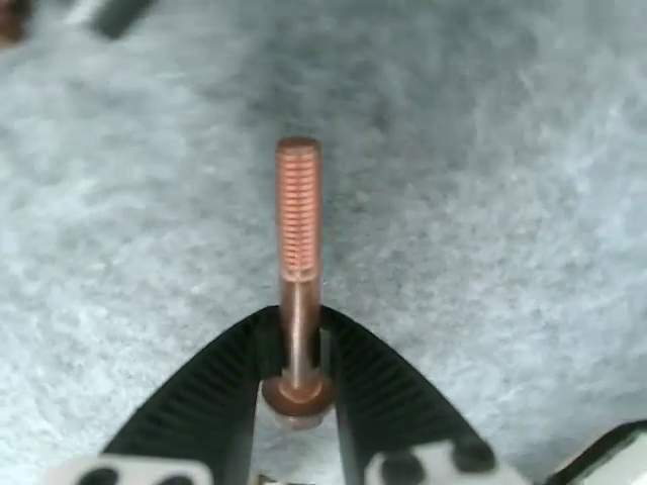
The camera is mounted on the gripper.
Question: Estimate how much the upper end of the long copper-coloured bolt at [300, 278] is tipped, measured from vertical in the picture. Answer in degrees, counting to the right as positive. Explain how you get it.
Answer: Ends: upper [295, 136]; lower [305, 427]
Result: -2

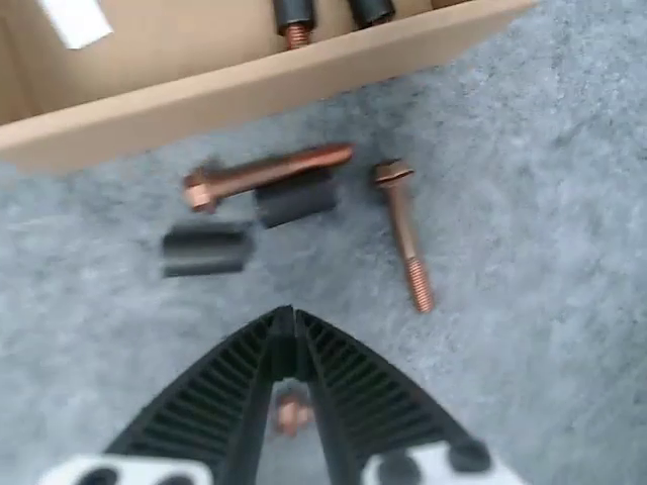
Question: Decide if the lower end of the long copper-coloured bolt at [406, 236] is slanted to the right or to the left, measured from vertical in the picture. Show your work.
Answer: Ends: lower [425, 312]; upper [388, 162]
Result: Right.

